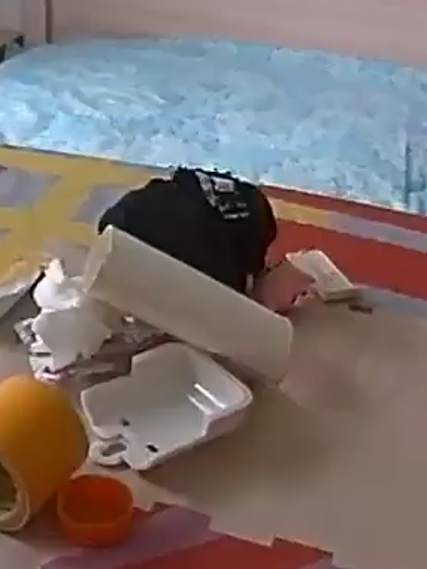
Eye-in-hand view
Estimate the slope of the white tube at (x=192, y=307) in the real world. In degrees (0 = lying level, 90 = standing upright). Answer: 25 deg
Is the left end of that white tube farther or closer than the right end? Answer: closer
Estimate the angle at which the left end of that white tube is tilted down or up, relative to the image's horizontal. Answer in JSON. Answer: {"direction": "up", "degrees": 28}
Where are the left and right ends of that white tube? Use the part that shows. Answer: (x=91, y=254) and (x=291, y=361)
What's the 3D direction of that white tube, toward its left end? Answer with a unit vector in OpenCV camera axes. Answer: [-0.86, -0.45, -0.24]
